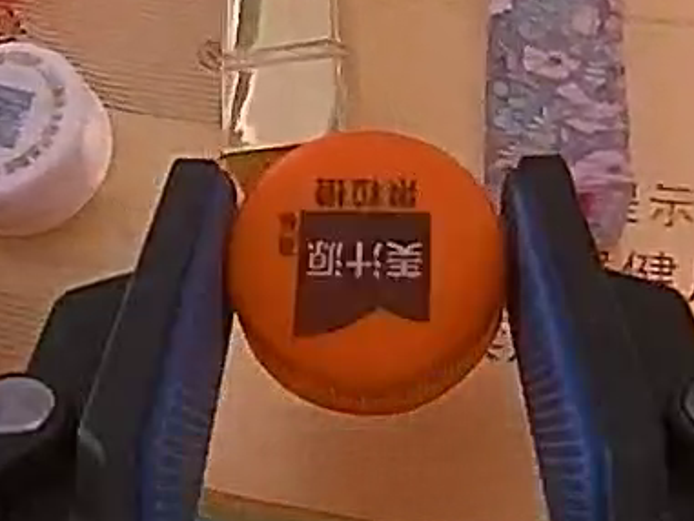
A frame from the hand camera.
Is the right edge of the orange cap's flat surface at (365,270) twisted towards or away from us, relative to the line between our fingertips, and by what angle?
Towards us by 2 deg.
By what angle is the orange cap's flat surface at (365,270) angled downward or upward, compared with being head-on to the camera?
Upward by 20 deg.
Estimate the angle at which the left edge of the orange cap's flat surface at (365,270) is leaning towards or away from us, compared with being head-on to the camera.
Away from us by 2 deg.
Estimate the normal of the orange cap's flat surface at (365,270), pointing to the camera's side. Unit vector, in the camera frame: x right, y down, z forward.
[-0.05, -0.35, -0.93]
